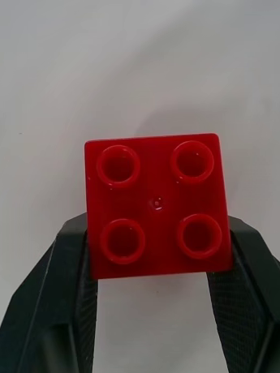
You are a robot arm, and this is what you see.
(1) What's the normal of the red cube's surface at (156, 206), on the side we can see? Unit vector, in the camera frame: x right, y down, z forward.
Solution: (0.00, -0.16, -0.99)
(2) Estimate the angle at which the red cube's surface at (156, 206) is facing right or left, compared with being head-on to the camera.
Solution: Right by 3°
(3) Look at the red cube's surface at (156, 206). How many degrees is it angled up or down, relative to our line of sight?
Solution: Up by 5°
